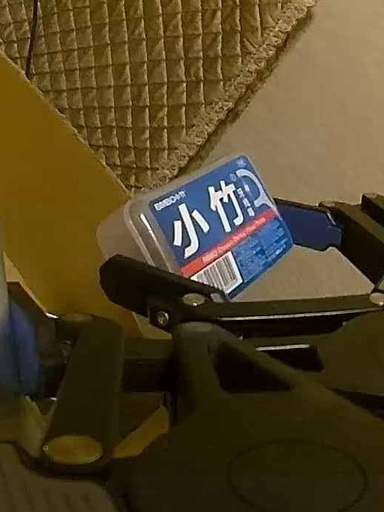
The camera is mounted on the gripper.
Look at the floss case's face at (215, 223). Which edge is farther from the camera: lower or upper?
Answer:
upper
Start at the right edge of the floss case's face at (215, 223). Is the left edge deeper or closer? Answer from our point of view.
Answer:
closer
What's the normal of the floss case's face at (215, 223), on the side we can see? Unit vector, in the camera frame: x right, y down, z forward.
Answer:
x=0.65, y=-0.31, z=-0.69
